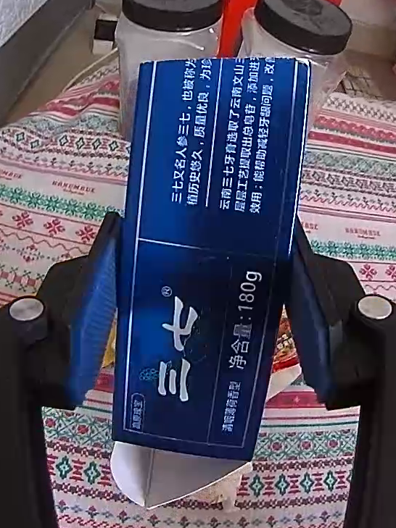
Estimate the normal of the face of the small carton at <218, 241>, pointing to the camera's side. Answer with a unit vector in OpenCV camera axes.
(-0.19, 0.22, -0.96)
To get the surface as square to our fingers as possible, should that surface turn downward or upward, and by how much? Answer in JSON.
{"turn": "down", "degrees": 22}
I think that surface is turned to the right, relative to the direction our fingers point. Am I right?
nope
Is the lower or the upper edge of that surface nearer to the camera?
upper
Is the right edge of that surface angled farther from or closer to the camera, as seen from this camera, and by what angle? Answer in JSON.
{"direction": "closer", "degrees": 8}
